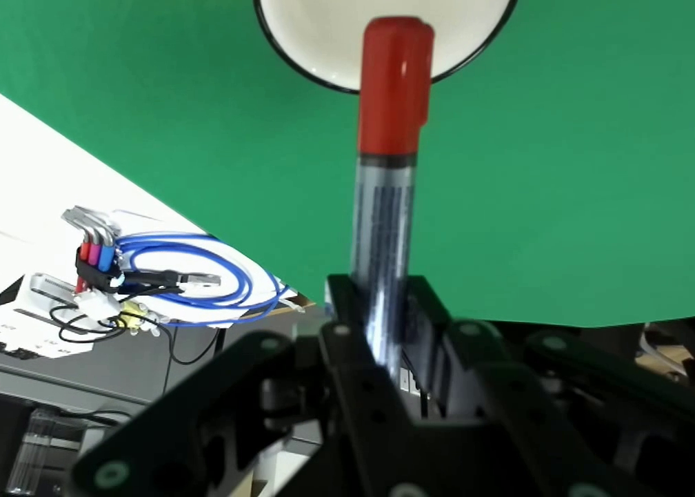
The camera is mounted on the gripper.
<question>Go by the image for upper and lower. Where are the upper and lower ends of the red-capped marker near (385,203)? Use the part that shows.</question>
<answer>(396,17) and (375,375)</answer>
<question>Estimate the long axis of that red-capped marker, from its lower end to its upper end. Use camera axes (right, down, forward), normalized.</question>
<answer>(0.03, -0.96, -0.28)</answer>
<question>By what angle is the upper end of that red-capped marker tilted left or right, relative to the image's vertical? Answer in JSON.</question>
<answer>{"direction": "right", "degrees": 3}</answer>
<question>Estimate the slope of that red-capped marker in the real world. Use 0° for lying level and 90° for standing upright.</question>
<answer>44 deg</answer>
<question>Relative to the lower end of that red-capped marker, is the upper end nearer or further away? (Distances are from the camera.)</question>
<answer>nearer</answer>
